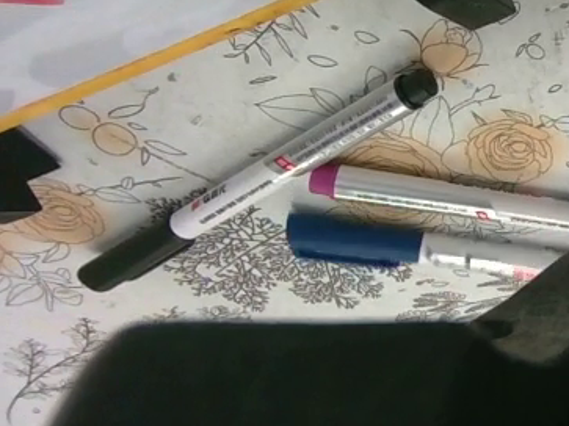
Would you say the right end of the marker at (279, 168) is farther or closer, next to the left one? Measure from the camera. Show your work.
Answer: Ends: right (432, 73); left (85, 286)
Axis, left to right (right, down, forward): x=0.63, y=-0.40, z=-0.67
Result: closer
